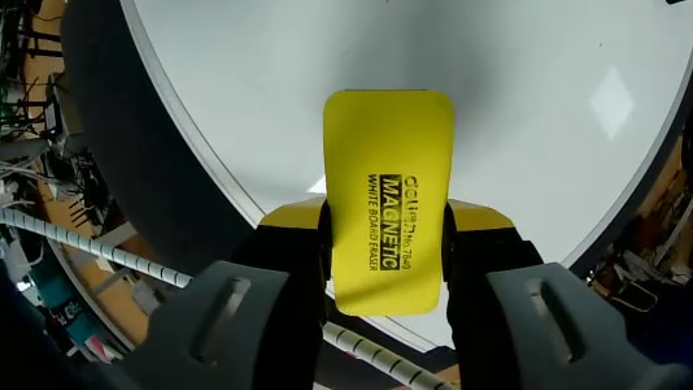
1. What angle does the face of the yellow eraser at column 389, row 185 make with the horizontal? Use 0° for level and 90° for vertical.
4 deg
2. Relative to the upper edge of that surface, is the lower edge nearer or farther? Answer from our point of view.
farther
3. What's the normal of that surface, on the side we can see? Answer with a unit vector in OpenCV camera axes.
(-0.13, 0.33, -0.93)
